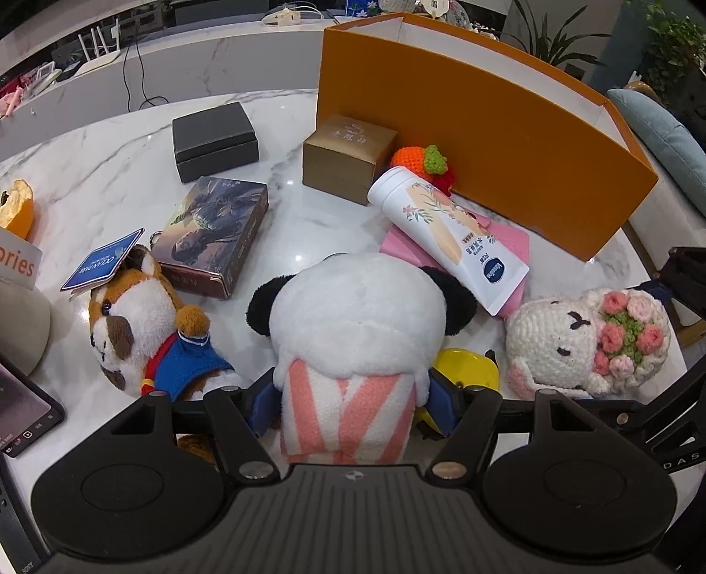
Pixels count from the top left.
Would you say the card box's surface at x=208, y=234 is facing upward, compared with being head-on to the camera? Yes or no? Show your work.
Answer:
Normal (right, down, forward): [0.15, -0.56, -0.82]
Result: yes
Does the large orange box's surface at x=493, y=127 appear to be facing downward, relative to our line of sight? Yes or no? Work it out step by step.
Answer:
Normal (right, down, forward): [-0.41, 0.74, -0.53]
Result: yes
